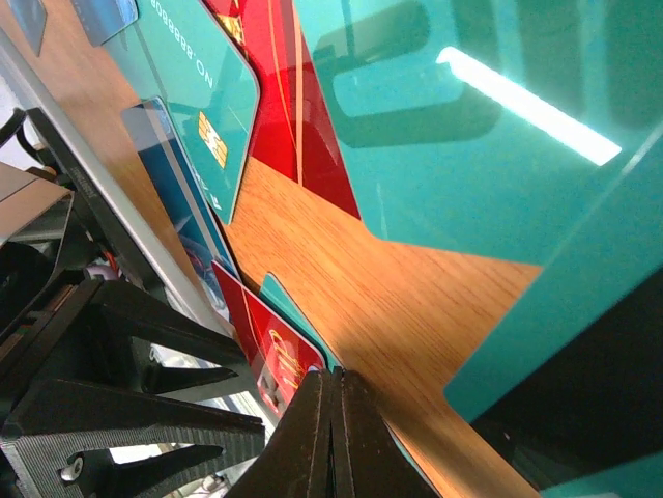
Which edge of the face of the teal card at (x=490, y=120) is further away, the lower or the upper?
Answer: Lower.
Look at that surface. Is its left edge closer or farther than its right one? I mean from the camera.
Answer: Farther.
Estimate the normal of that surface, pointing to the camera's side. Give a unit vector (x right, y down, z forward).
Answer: (-0.75, 0.49, -0.46)
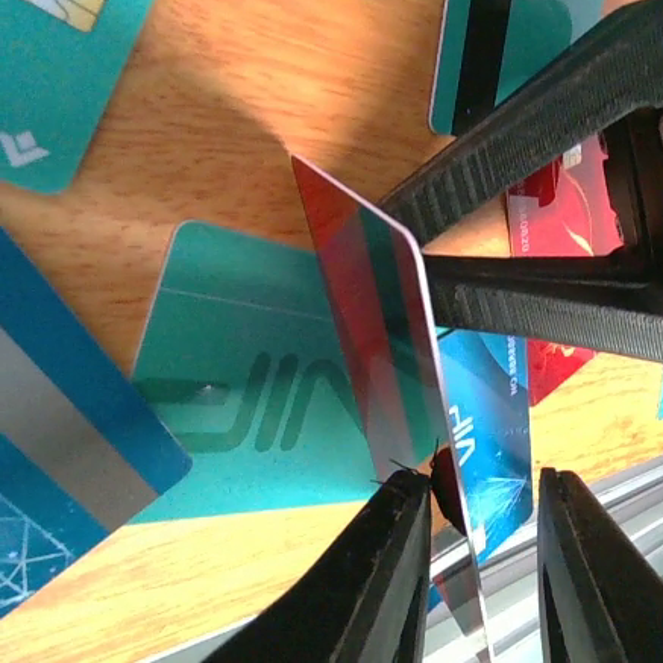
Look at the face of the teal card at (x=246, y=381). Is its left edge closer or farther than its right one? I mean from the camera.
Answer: Closer.
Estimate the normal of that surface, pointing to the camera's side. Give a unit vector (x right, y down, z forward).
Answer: (0.53, 0.29, -0.79)
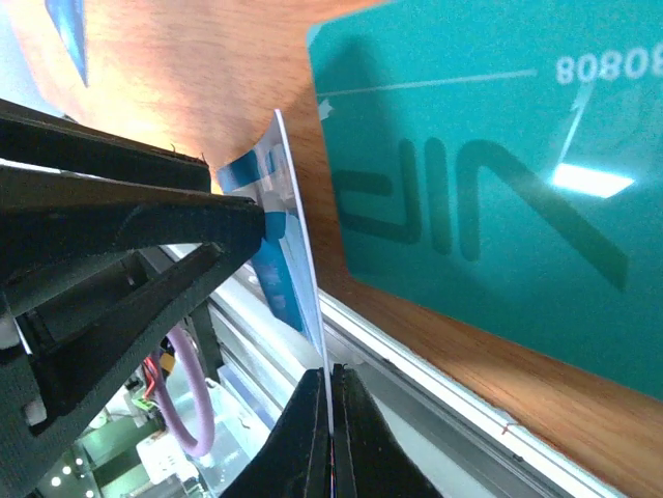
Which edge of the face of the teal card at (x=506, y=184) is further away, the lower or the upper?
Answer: Lower.
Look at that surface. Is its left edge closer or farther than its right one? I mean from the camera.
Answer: Farther.
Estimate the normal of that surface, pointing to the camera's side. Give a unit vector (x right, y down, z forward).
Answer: (-0.75, 0.39, -0.53)
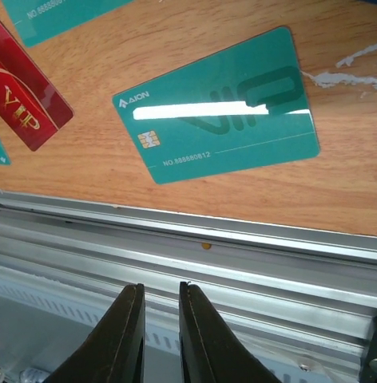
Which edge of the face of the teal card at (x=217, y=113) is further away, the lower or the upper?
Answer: Lower.
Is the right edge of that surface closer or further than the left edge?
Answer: Closer.
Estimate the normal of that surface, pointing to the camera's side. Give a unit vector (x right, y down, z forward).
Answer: (-0.34, 0.58, -0.74)
